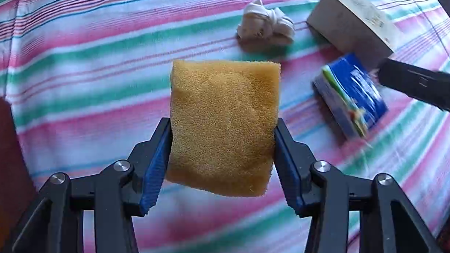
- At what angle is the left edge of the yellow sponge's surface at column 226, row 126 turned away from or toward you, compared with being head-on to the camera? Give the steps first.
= Normal (right, down, forward): x=0.09, y=-0.03, z=-1.00
Result: 5 degrees toward
